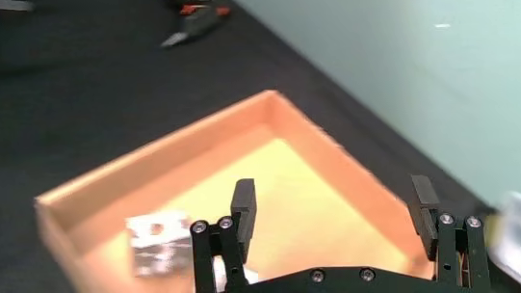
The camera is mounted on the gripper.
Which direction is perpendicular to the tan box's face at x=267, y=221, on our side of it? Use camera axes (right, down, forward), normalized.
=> x=0.28, y=-0.62, z=-0.73
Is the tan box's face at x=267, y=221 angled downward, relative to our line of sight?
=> No
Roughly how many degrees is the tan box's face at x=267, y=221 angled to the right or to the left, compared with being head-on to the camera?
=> Right by 19°
